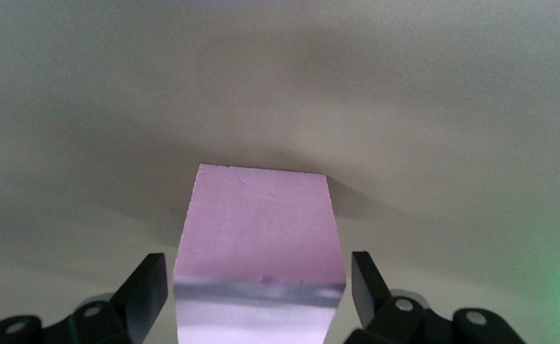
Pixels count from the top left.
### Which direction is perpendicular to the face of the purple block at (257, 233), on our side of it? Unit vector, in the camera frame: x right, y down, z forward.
x=0.10, y=-0.77, z=-0.63

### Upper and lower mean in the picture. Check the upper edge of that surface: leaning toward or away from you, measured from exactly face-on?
Away from me

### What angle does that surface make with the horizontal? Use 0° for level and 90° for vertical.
88 degrees

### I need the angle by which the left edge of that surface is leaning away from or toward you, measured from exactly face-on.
4 degrees toward me

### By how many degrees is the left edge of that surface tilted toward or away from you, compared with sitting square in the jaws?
6 degrees toward me

